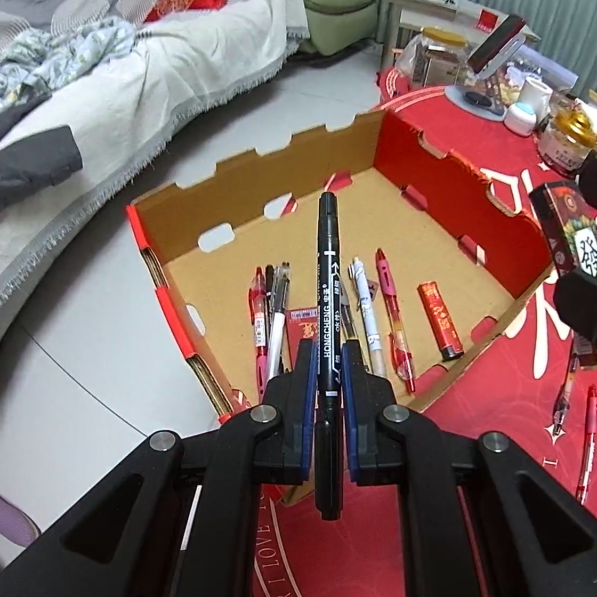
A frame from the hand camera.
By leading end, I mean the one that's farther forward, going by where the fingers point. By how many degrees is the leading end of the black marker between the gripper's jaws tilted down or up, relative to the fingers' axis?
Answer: 49° up.
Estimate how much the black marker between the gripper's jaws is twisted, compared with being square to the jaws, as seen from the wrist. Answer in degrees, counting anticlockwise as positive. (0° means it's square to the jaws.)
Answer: 0
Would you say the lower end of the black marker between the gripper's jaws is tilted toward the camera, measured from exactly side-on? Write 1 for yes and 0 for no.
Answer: 1
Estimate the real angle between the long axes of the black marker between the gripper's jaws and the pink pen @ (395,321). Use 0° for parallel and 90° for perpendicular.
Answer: 8°.
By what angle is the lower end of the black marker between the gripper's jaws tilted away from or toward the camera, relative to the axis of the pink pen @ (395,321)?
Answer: 6° away from the camera.
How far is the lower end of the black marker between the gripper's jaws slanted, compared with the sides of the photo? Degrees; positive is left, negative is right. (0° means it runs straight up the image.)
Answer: 0
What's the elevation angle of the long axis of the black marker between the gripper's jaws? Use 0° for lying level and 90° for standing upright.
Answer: 9°.
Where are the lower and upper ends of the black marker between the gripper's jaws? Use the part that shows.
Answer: (330,520) and (328,192)
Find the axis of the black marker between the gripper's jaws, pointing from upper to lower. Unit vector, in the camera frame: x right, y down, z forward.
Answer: (-0.03, 0.94, -0.34)
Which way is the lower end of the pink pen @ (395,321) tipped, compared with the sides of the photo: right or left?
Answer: Right.
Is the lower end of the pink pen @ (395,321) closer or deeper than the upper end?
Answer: Closer.
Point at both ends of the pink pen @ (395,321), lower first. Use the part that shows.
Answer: (409,394) and (379,248)
